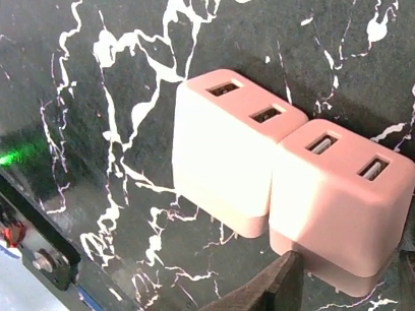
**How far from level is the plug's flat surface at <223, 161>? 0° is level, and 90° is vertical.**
9°

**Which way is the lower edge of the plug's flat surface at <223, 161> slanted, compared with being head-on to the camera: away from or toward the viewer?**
away

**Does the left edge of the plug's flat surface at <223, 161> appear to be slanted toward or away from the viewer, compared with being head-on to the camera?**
away

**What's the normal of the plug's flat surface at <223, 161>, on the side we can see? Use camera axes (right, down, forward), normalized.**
(-0.67, 0.32, -0.67)

